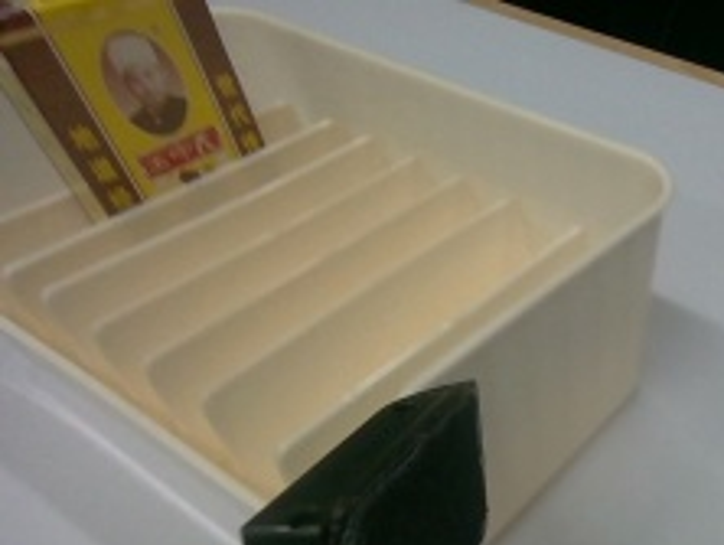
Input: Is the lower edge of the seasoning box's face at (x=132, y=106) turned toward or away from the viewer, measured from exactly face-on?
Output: away
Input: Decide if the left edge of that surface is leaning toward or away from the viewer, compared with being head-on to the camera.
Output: toward
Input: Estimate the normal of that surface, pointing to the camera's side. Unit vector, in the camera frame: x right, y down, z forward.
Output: x=0.59, y=0.36, z=-0.72
